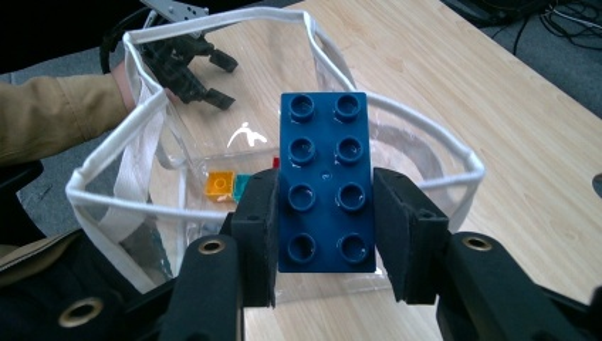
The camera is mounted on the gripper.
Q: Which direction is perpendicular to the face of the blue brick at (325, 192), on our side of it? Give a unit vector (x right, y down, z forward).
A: (-0.07, -0.27, -0.96)
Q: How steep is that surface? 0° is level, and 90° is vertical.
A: 15 degrees
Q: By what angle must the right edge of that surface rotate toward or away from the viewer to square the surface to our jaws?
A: turn it away from the viewer by 4 degrees
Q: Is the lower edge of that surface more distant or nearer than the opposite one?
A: nearer
